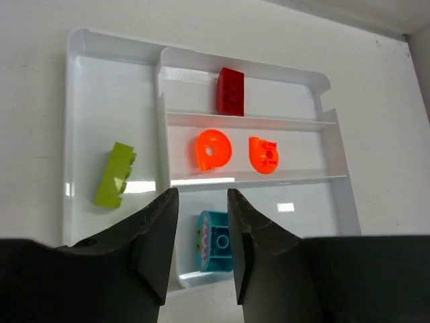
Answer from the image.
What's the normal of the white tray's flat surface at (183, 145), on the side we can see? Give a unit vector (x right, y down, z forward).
x=0.39, y=-0.22, z=-0.89
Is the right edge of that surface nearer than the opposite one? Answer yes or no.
No.
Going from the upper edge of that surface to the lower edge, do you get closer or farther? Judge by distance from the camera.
Closer.
